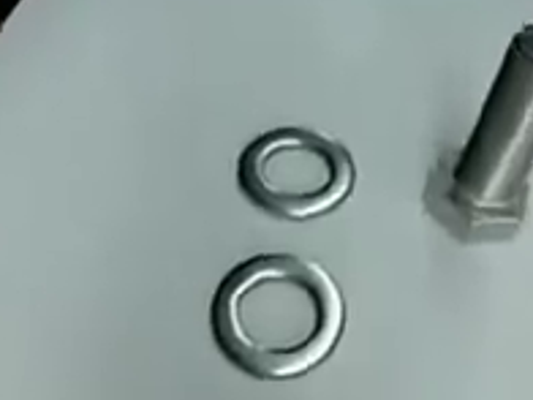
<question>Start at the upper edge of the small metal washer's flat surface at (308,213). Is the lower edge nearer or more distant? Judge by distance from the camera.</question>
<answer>Nearer.</answer>
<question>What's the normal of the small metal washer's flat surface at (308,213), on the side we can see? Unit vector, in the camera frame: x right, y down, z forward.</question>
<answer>[0.02, -0.60, -0.80]</answer>
